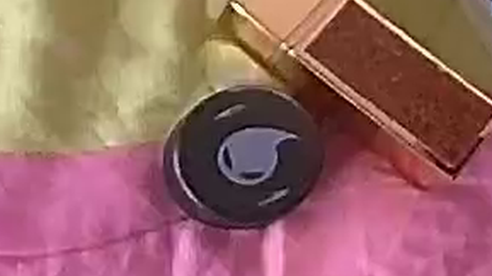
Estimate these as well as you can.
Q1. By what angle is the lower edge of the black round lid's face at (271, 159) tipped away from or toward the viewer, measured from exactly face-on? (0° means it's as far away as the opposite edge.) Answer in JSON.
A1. {"direction": "toward", "degrees": 9}

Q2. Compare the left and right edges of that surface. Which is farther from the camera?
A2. the right edge

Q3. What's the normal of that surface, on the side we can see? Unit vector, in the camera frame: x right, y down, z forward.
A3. x=0.16, y=-0.18, z=-0.97

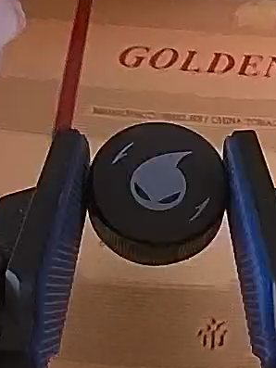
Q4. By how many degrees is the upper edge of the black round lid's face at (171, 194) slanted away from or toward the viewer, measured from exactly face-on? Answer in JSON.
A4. {"direction": "away", "degrees": 12}

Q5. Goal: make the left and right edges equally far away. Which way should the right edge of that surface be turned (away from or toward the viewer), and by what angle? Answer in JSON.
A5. {"turn": "toward", "degrees": 4}

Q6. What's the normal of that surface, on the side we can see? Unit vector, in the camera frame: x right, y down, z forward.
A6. x=0.02, y=-0.22, z=-0.97

